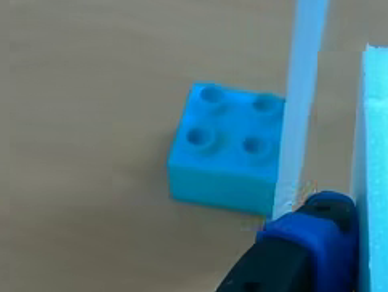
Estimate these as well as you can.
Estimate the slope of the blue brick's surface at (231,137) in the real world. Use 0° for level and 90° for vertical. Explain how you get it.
Normal (right, down, forward): (-0.07, -0.53, -0.84)
Up: (-0.02, -0.60, -0.80)
Result: 5 deg

